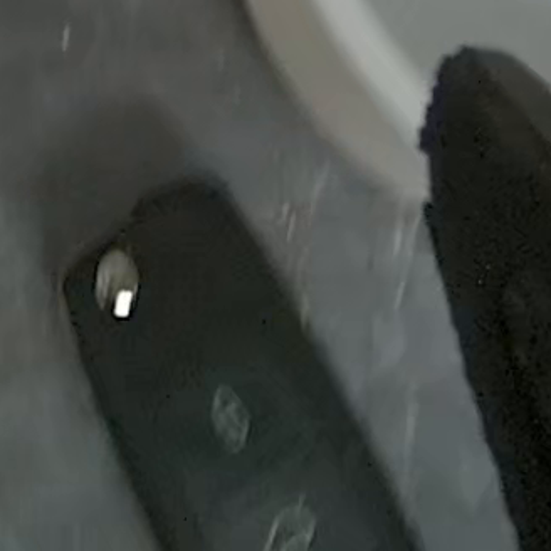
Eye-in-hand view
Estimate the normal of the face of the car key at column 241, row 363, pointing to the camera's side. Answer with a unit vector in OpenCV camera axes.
[0.24, -0.04, -0.97]
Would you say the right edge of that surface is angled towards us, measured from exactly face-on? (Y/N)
N
